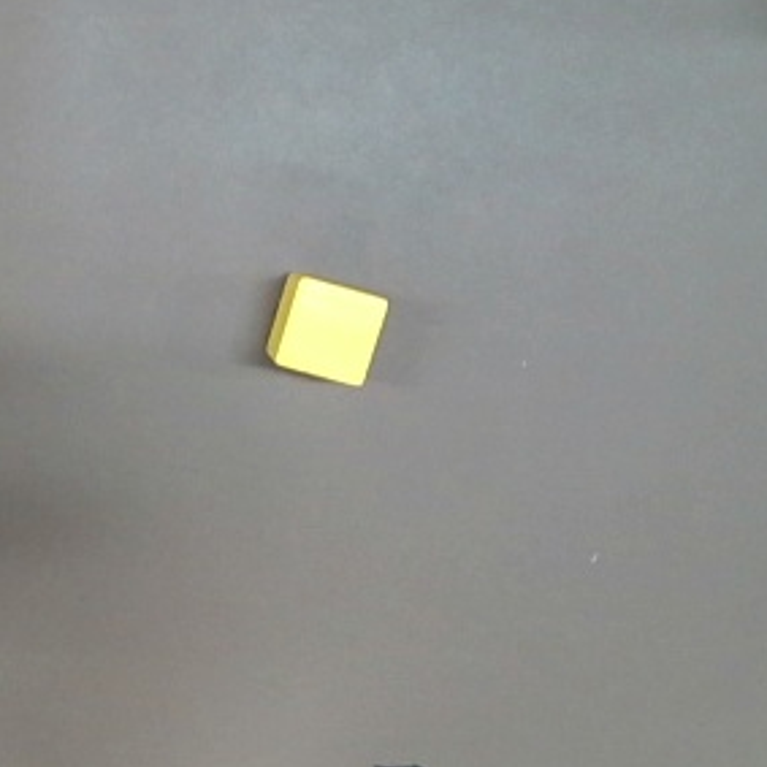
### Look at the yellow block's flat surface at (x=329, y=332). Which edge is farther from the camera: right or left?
Right

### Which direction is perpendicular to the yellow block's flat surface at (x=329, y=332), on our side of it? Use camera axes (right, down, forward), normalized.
[0.19, 0.17, -0.97]

